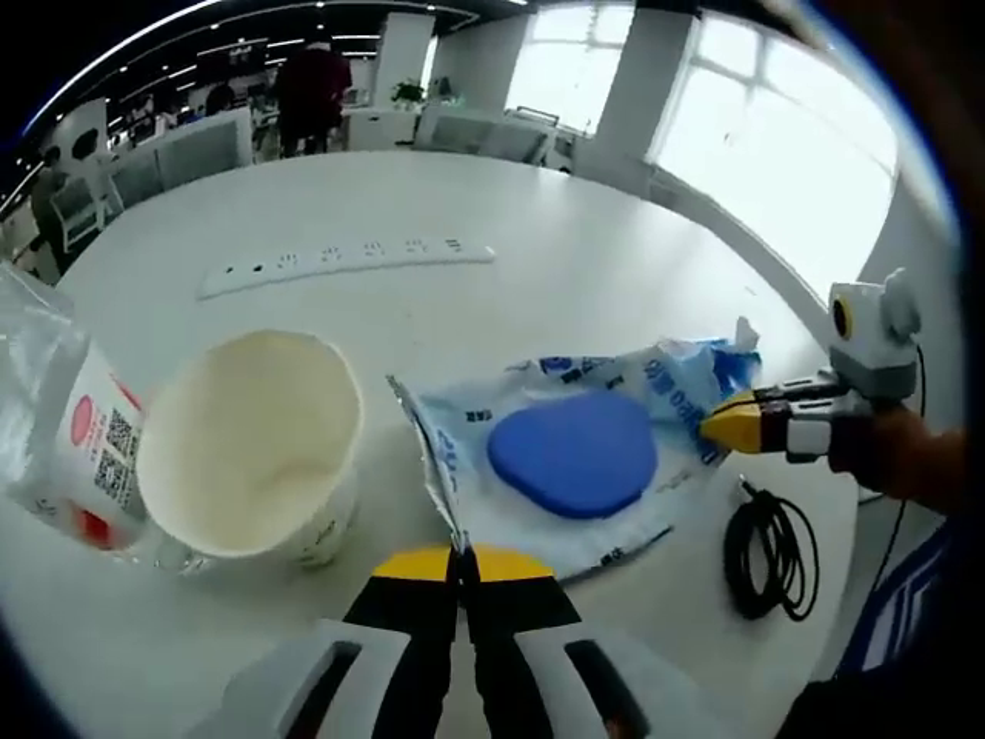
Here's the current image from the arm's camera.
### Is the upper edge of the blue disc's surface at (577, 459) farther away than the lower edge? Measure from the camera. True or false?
true

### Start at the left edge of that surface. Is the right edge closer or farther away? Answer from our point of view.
farther away

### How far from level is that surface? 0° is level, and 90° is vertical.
5°

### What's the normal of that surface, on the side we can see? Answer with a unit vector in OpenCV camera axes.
(0.28, -0.64, -0.71)

